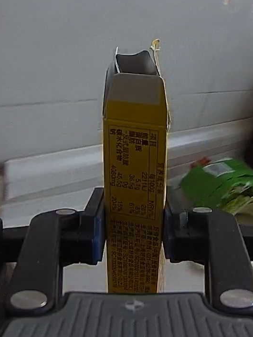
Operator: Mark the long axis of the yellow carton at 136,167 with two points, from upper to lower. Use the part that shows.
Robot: 141,39 and 130,294
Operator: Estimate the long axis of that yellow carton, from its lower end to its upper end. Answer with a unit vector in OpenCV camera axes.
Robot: [0.04, -0.96, -0.27]
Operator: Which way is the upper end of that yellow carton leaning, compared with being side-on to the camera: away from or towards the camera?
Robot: towards
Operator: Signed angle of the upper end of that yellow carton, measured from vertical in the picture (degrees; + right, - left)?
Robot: 3
